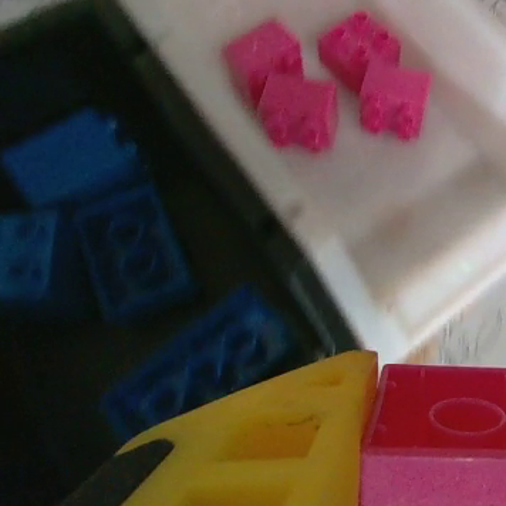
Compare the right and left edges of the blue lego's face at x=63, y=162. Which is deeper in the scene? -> the left edge
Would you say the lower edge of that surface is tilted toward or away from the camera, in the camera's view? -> toward the camera
